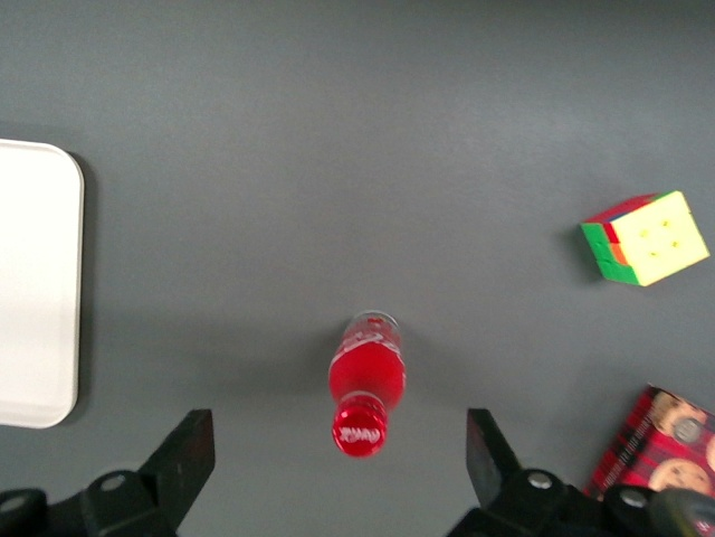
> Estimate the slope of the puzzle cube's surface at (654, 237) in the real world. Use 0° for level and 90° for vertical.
2 degrees.
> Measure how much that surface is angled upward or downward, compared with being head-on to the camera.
0 degrees.
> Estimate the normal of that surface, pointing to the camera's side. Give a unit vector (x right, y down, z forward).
(-0.07, 0.07, -1.00)
